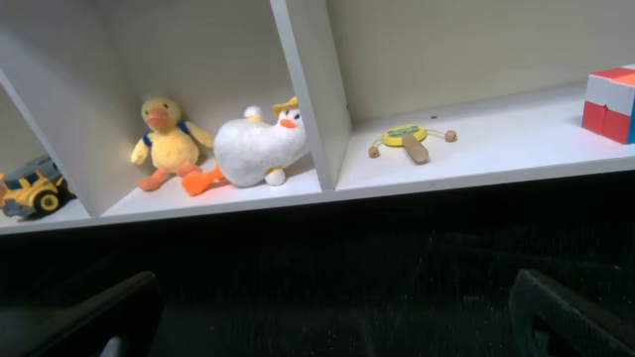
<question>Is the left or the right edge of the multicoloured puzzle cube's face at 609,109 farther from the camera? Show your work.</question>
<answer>Normal (right, down, forward): [-0.97, 0.24, 0.10]
Result: Left</answer>
